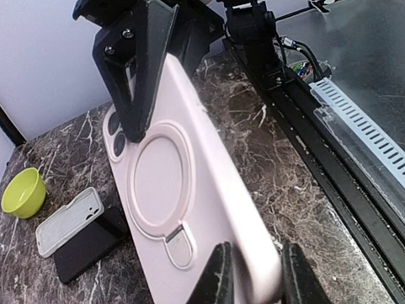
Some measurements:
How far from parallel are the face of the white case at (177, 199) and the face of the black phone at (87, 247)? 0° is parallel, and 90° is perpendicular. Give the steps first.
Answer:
Normal (right, down, forward): x=-0.72, y=-0.16, z=-0.68
Other normal: x=-0.35, y=-0.66, z=-0.67
Result: 36 degrees
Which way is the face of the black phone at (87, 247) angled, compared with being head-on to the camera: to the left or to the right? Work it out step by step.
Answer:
Normal (right, down, forward): x=-0.35, y=-0.66, z=-0.67
Result: Left
